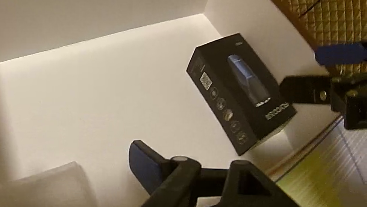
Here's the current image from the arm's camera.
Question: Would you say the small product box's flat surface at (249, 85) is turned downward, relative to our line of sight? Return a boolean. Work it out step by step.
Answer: Normal (right, down, forward): (0.29, -0.50, -0.82)
Result: False

